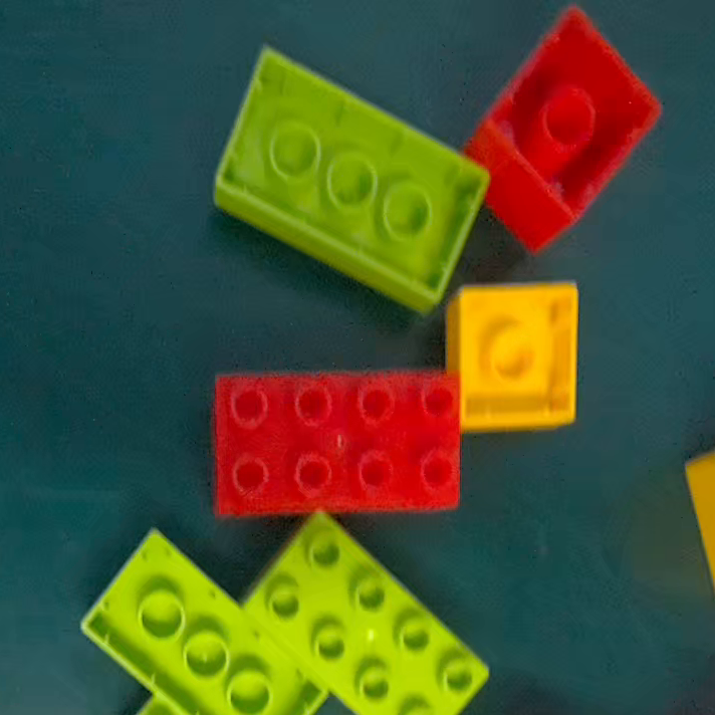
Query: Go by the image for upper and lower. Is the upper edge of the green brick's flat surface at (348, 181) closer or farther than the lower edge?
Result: Farther
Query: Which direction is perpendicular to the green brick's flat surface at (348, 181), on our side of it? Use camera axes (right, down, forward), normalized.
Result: (0.27, -0.23, -0.94)
